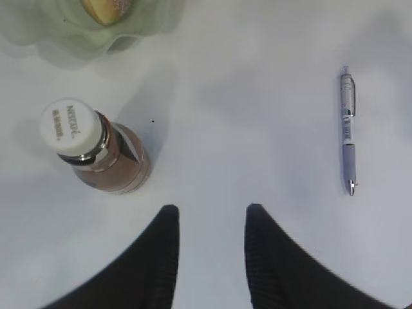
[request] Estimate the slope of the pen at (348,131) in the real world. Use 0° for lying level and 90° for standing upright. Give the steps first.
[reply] Ends: lower (349,195); upper (347,66)
Axis, upper to lower (right, down, forward): x=-0.08, y=0.98, z=-0.18
Up: x=0.04, y=-0.19, z=-0.98
Result: 1 degree.
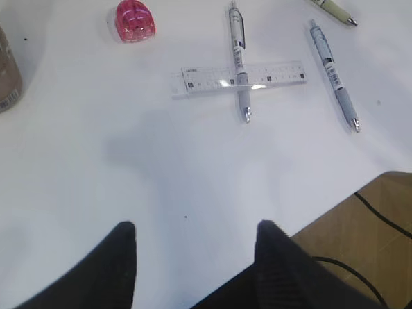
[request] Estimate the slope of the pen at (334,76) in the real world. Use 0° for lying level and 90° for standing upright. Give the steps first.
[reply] Ends: lower (357,132); upper (311,20)
Axis, upper to lower (right, down, forward): x=0.29, y=0.94, z=-0.19
Up: x=0.30, y=-0.27, z=-0.91
Result: 0 degrees.
